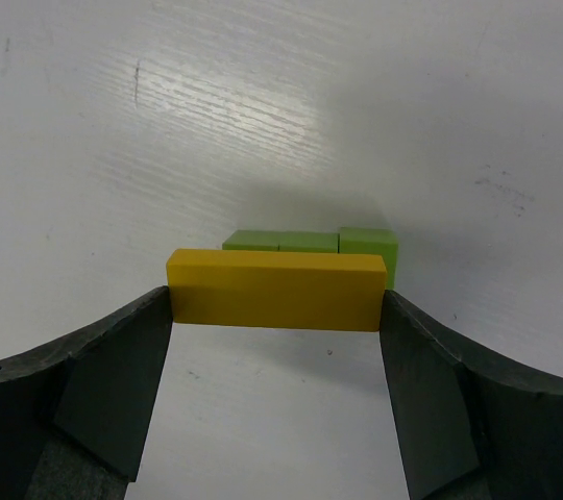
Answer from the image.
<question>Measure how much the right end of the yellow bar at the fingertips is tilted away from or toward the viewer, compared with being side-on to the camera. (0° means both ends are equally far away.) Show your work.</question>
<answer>Ends: right (x=385, y=294); left (x=165, y=288)
Axis, left to right (right, down, forward): x=0.99, y=0.02, z=-0.11
Result: 7° toward the viewer</answer>
